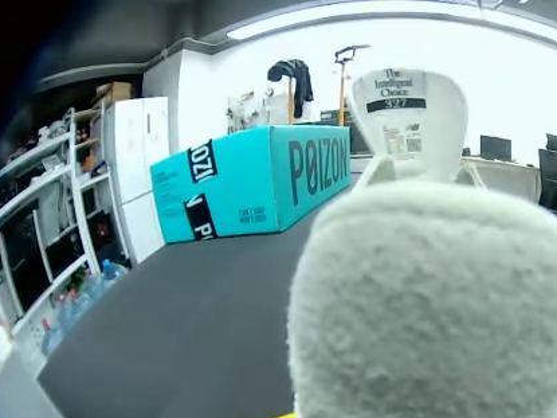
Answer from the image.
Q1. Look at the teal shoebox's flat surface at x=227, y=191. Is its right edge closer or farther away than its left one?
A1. Closer.

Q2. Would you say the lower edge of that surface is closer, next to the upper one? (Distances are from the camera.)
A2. Nope.

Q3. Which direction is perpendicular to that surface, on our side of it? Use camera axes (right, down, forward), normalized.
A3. x=-0.44, y=0.27, z=-0.86

